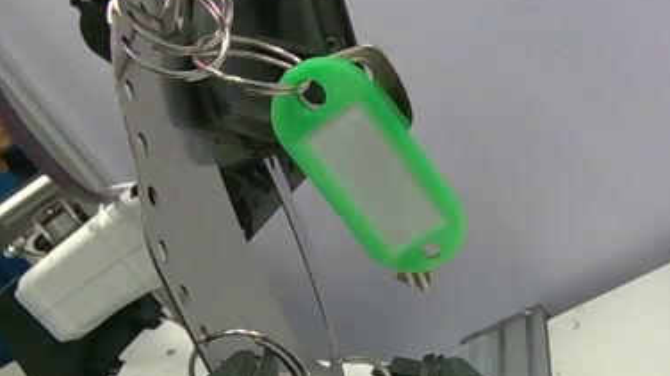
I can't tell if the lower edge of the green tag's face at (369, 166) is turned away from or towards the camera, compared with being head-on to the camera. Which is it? Away from the camera.
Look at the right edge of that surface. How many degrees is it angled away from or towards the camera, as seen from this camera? 11 degrees towards the camera.
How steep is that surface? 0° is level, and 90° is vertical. 89 degrees.
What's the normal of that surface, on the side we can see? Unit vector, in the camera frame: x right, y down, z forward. [-0.22, 0.38, -0.90]
